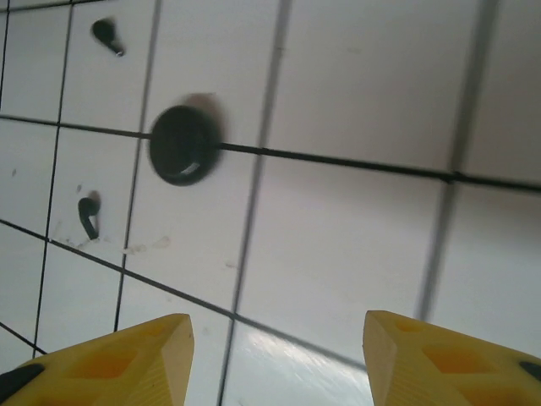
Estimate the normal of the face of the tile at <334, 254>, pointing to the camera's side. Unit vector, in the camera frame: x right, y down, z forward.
[-0.45, -0.01, -0.89]
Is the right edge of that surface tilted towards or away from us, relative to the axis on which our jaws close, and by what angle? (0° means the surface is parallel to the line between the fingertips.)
towards by 26 degrees
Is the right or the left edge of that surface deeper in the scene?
left
